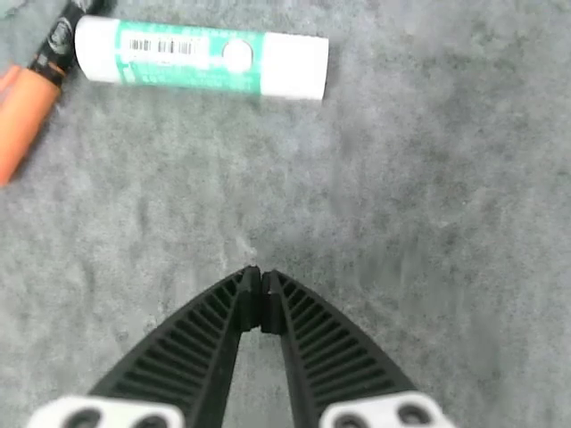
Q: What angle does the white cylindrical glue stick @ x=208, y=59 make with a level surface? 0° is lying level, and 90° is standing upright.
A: 0 deg
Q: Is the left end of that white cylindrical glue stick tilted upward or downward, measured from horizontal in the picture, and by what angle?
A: 5 deg up
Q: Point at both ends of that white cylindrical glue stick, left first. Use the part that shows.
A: x=75, y=47 and x=326, y=70
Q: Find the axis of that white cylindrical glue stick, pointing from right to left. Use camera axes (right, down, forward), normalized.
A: x=-1.00, y=-0.09, z=0.03
